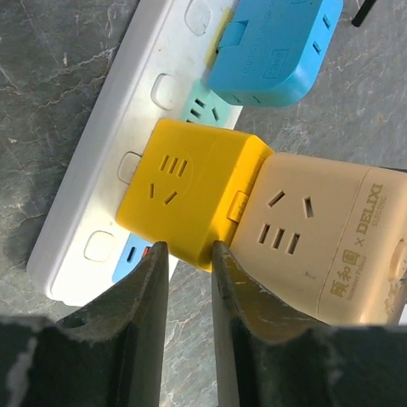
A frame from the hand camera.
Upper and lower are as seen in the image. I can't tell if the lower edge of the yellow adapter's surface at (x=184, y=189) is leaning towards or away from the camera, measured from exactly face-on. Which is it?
towards
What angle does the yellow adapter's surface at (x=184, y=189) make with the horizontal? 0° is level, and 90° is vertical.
85 degrees
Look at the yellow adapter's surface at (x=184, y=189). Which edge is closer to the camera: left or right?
right
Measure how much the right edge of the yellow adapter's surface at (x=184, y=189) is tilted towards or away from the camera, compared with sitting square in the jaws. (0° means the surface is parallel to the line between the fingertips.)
33 degrees towards
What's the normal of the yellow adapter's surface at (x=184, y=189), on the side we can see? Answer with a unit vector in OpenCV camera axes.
(-0.52, -0.29, -0.80)
